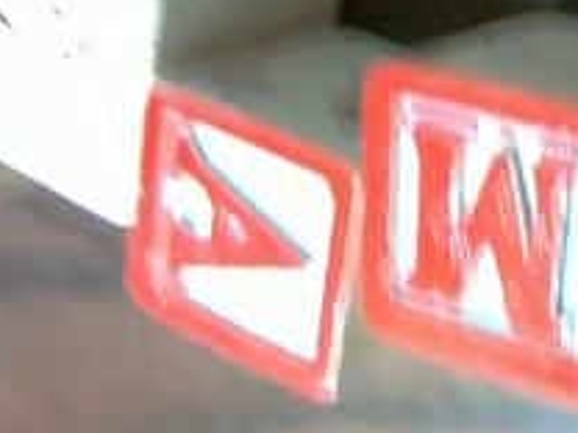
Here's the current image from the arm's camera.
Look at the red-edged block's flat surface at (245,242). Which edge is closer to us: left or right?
The right edge.
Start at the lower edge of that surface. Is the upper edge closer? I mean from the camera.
Yes.
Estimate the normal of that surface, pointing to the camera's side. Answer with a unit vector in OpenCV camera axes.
x=-0.69, y=0.32, z=-0.65
